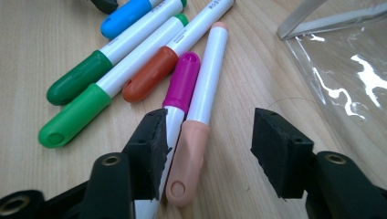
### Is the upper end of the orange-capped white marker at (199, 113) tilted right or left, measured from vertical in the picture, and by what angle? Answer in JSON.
{"direction": "right", "degrees": 14}

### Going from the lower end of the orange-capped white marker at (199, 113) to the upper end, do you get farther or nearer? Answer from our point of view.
farther

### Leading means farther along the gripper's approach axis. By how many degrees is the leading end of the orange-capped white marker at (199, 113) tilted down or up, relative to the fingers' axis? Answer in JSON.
{"direction": "up", "degrees": 47}

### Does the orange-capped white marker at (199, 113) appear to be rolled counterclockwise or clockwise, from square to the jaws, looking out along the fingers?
clockwise

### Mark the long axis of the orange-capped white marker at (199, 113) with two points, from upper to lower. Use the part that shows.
(222, 22) and (176, 205)

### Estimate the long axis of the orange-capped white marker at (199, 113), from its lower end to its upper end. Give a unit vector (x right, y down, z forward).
x=0.23, y=-0.88, z=0.41

